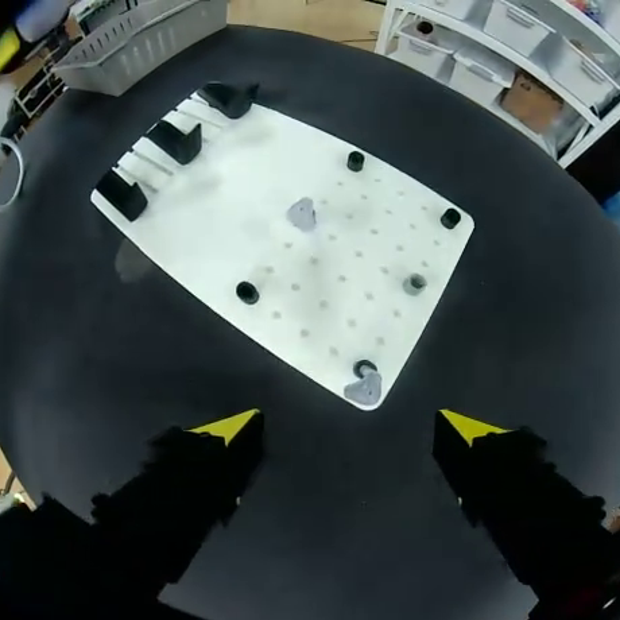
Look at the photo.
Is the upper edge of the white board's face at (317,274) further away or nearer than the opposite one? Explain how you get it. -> Normal (right, down, forward): [-0.01, -0.21, -0.98]
Result: further away
